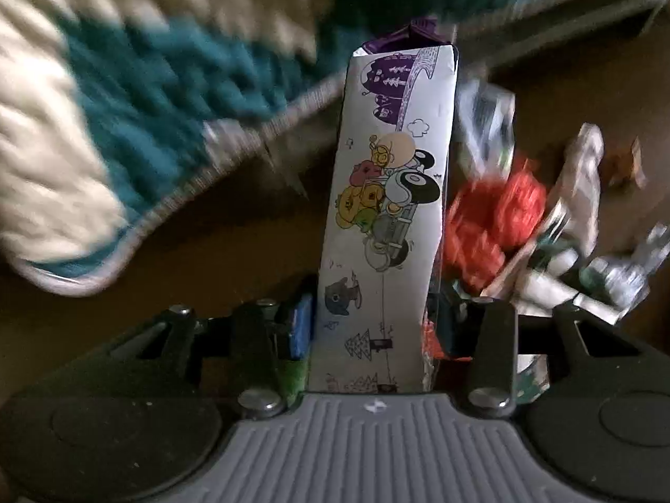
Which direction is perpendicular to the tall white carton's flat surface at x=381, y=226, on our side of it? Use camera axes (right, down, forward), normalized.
x=-0.33, y=-0.14, z=-0.93
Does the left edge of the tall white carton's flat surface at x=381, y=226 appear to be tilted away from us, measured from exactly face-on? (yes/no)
Yes.
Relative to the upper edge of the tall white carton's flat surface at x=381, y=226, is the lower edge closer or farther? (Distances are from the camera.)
Closer.
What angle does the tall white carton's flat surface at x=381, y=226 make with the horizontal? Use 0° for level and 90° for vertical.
10°.
